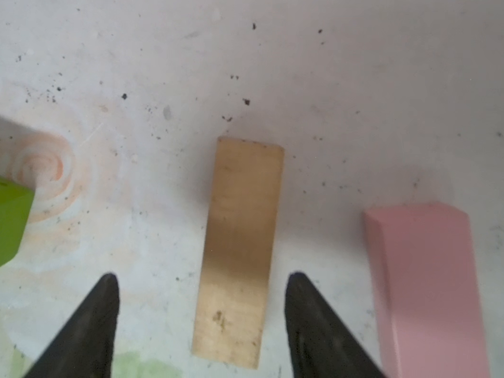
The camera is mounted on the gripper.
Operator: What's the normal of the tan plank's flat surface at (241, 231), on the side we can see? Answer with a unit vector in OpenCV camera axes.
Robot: (0.05, 0.22, -0.97)
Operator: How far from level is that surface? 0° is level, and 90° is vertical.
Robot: 1 degree
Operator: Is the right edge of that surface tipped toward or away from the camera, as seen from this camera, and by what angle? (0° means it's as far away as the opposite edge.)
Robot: Away by 1 degree
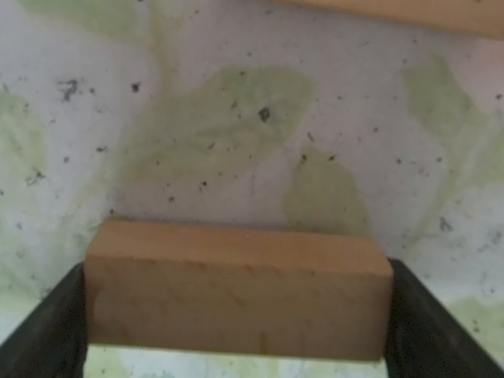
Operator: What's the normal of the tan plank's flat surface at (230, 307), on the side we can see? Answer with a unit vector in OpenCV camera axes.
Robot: (0.03, 0.38, -0.92)
